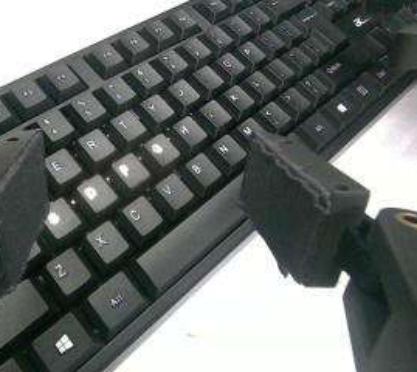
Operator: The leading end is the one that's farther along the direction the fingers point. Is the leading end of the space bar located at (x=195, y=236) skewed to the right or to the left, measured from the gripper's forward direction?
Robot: right
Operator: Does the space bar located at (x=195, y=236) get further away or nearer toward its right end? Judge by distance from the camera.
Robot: further away
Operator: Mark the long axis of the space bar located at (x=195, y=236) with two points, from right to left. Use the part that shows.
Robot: (x=249, y=185) and (x=142, y=286)
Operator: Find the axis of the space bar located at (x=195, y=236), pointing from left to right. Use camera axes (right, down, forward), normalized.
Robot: x=0.62, y=-0.55, z=0.57
